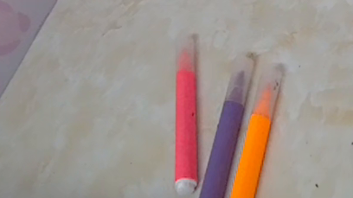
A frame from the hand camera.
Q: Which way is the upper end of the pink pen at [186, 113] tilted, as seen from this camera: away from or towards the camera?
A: Away from the camera.
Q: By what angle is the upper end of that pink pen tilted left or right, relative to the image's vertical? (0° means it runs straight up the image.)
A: 0 degrees.
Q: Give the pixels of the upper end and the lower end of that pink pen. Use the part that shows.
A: [186, 36] and [186, 194]
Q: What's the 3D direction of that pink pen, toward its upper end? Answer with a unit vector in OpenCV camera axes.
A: (-0.01, -0.78, 0.62)
